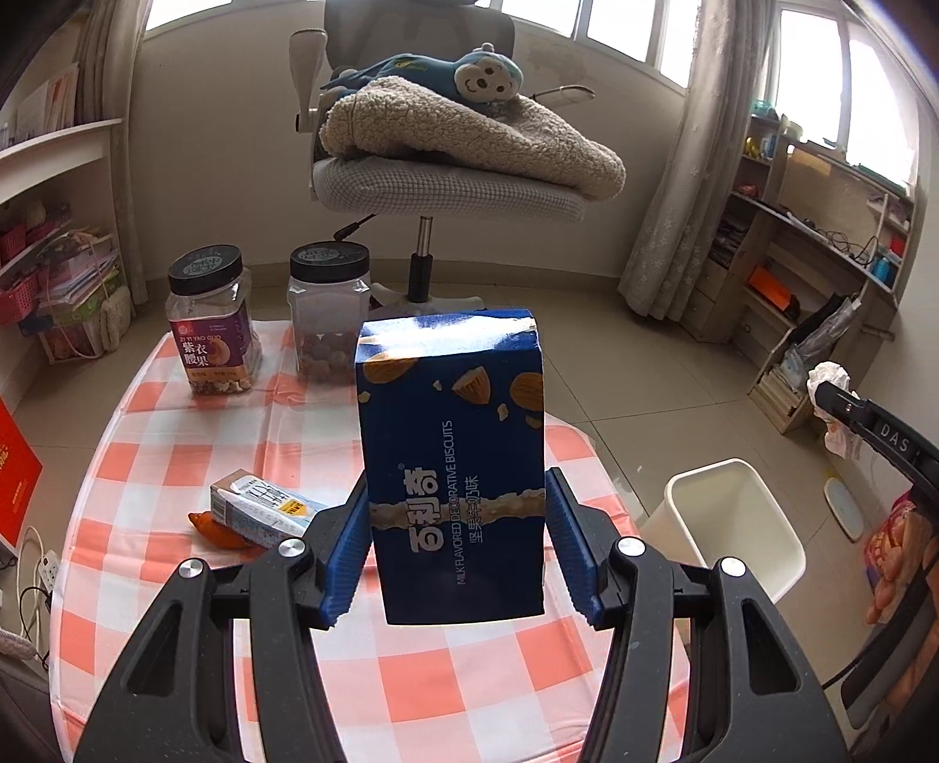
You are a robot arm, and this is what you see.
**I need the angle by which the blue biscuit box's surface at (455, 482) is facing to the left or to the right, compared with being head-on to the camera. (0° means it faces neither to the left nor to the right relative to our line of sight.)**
0°

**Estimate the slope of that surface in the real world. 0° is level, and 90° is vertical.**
52°

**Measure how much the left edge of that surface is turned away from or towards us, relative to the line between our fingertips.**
1° towards us

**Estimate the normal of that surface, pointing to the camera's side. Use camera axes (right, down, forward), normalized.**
x=0.05, y=0.02, z=-1.00

